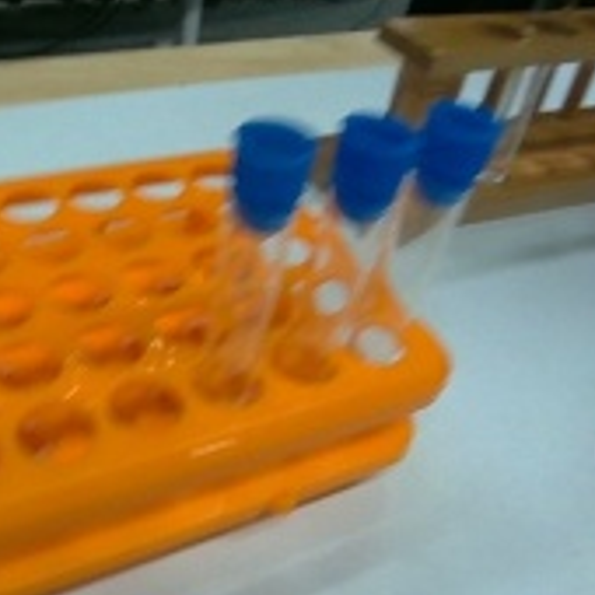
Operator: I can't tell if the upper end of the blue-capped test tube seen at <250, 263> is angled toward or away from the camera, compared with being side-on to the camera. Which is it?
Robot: Toward.
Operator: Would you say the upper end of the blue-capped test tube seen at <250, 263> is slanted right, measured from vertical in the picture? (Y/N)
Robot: Y
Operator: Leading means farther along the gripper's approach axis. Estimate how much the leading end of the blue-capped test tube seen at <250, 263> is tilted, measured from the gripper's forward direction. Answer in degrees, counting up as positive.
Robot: -64
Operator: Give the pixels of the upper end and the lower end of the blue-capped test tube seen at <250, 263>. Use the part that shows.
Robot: <276, 121> and <225, 402>
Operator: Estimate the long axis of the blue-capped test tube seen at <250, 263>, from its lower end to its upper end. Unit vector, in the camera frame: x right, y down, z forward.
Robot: [0.18, -0.72, -0.67]
